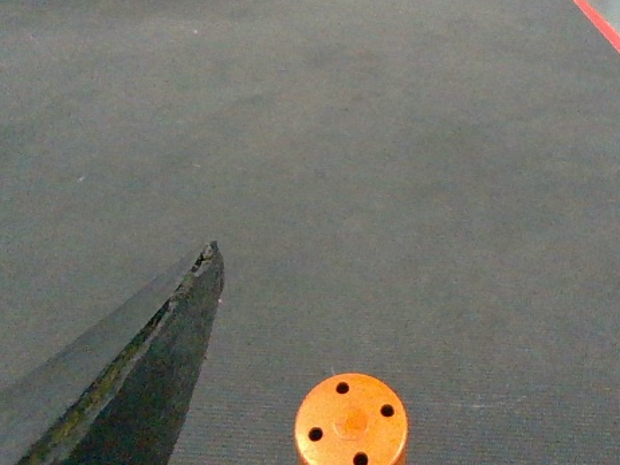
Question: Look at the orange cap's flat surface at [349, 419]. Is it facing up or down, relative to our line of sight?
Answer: Up.

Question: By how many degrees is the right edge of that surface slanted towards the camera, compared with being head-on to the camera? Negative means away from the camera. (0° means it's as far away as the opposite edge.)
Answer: 1

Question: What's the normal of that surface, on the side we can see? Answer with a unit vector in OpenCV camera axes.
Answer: (-0.05, -0.77, -0.64)

